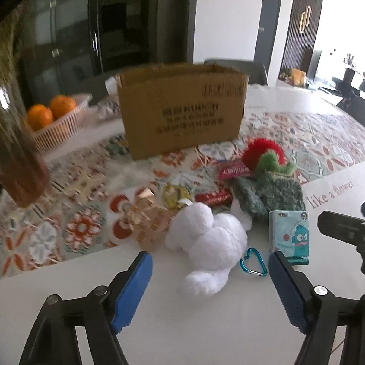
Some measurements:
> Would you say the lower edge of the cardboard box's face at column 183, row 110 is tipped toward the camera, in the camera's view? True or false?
False
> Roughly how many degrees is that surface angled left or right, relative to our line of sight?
18° right
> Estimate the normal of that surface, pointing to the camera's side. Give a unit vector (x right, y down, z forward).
x=0.30, y=0.69, z=-0.66
